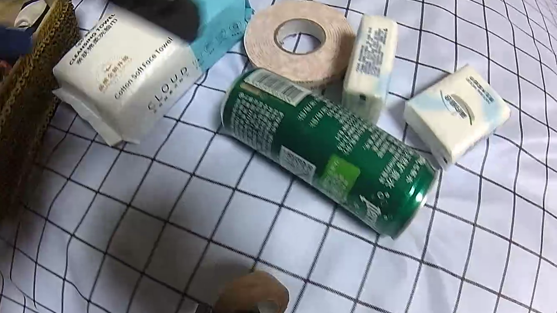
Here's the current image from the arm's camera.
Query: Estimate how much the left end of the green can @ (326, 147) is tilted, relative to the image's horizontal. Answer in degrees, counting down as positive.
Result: -33
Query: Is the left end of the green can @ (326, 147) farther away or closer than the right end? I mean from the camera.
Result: Farther away
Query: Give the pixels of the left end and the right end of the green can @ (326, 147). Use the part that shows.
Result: (228, 90) and (417, 213)
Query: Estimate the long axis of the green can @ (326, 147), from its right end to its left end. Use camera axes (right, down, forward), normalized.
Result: (-0.78, -0.52, 0.35)
